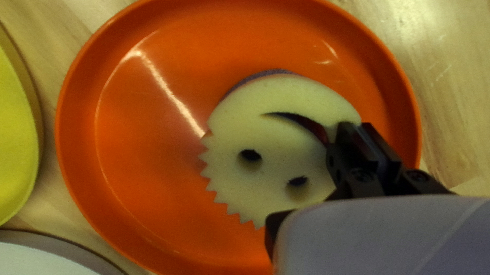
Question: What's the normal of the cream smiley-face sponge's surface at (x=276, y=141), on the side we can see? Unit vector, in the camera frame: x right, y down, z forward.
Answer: (-0.07, 0.48, -0.88)

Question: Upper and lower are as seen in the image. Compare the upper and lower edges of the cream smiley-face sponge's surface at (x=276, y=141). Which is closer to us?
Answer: the upper edge

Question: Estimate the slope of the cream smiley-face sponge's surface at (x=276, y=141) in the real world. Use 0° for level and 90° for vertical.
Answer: 5 degrees

